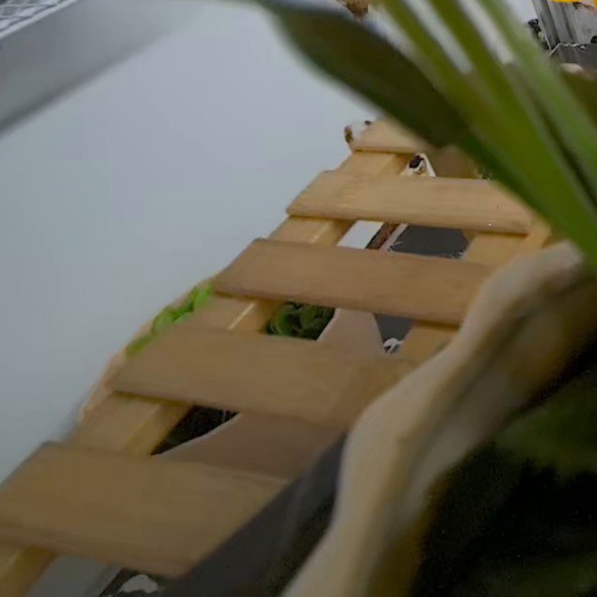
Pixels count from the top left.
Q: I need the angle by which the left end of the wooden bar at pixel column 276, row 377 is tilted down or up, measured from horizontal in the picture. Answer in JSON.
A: {"direction": "up", "degrees": 8}
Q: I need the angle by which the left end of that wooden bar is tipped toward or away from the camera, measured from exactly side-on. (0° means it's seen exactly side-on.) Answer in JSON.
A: {"direction": "away", "degrees": 45}
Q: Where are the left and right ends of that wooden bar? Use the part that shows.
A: column 124, row 357 and column 404, row 394
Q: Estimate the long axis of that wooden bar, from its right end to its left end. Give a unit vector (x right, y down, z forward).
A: [-0.69, -0.16, 0.70]
